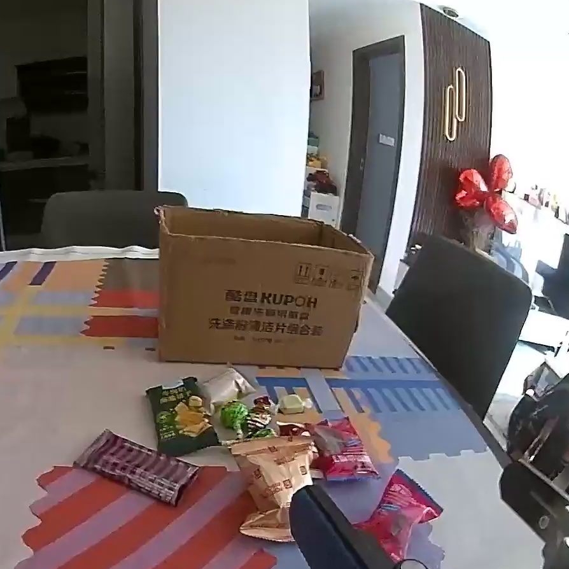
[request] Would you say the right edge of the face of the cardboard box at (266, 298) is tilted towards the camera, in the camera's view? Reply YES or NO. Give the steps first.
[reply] Normal (right, down, forward): (0.26, 0.40, -0.88)
Result: NO
